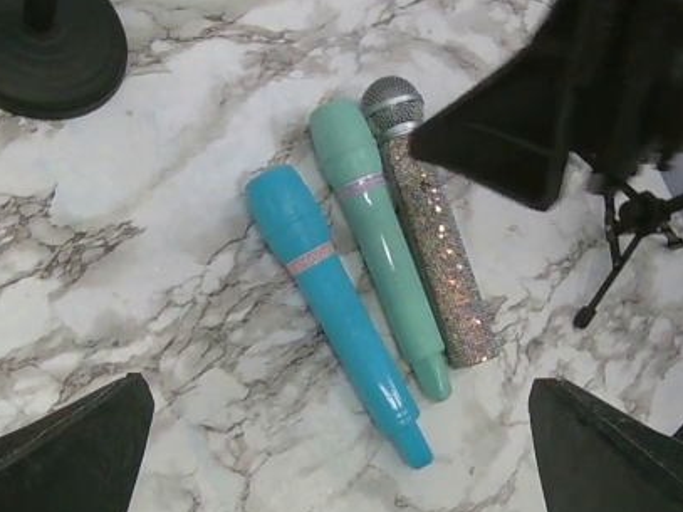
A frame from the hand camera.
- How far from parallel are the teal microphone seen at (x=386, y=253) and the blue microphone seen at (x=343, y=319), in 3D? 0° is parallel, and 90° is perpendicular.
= 8°
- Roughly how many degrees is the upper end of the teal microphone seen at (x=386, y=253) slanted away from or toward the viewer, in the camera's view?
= 1° away
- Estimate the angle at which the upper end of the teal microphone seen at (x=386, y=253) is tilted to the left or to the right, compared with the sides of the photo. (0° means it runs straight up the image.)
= 22° left
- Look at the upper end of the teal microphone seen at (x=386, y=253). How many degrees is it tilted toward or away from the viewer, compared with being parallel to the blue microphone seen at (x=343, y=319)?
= 5° away
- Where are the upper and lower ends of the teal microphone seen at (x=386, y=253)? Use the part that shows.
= (x=327, y=103) and (x=444, y=399)
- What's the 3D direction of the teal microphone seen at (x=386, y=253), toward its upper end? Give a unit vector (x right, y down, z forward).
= [-0.37, -0.93, 0.03]
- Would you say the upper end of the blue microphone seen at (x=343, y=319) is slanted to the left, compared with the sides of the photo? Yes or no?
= yes
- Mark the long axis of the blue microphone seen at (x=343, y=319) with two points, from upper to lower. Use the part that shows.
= (x=263, y=172) and (x=424, y=466)
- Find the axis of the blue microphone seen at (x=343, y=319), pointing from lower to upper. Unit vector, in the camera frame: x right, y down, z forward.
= [-0.48, -0.88, -0.05]
